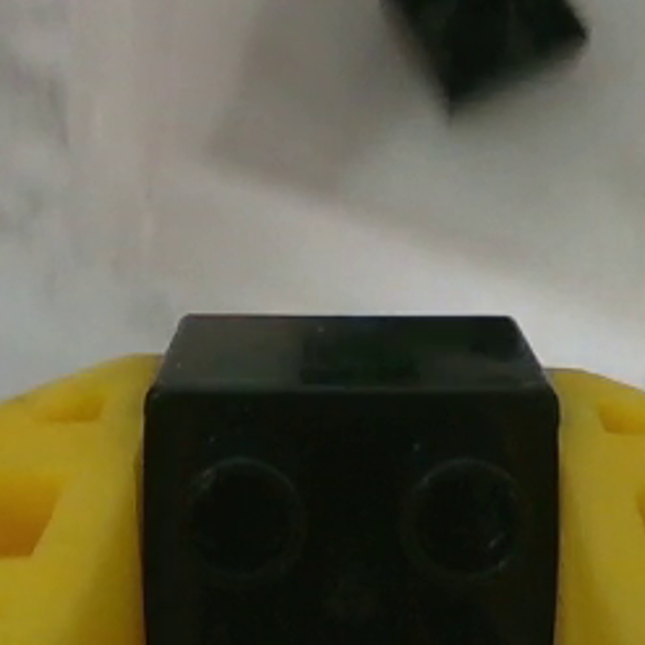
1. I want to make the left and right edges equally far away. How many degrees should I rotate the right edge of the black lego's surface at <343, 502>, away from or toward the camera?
Turn it toward the camera by 1 degree.
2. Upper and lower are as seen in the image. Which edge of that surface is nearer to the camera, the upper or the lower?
The upper edge.
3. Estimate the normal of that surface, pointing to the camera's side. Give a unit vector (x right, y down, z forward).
[0.00, 0.12, -0.99]
